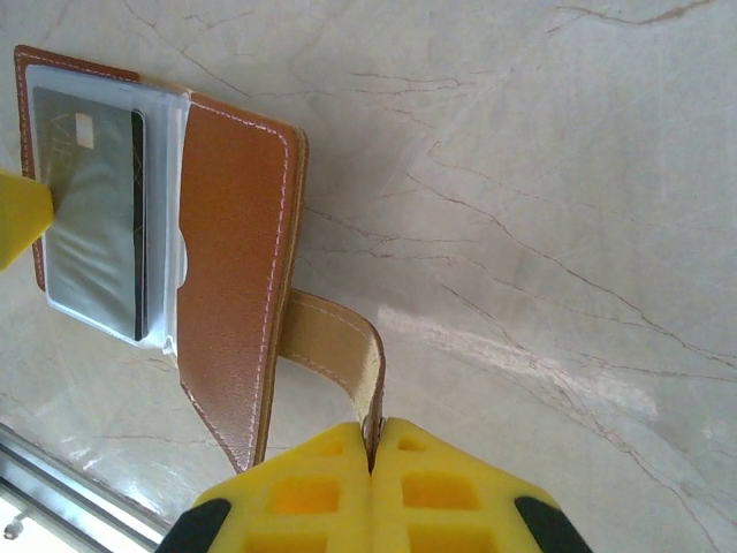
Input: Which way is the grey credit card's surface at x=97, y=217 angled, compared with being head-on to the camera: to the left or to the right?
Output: Left.
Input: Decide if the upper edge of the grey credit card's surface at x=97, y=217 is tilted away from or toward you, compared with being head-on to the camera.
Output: Toward.
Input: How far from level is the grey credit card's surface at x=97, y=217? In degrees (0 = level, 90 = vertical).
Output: 3°.
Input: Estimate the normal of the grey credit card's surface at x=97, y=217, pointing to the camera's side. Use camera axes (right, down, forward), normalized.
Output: (-0.43, 0.22, -0.88)
